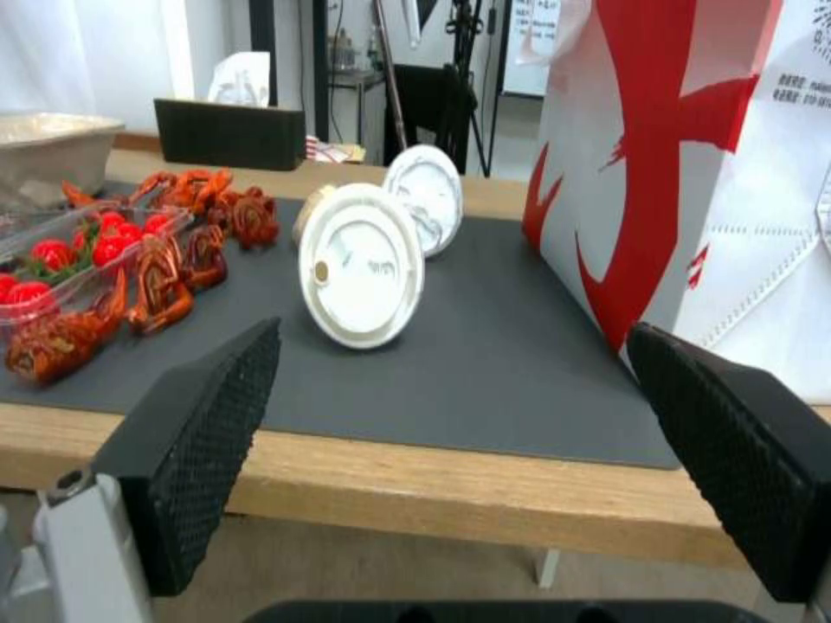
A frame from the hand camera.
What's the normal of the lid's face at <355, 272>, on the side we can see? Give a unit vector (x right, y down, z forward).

(0.03, 0.08, -1.00)

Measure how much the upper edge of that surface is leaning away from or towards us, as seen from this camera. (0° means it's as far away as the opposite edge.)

1 degree towards us

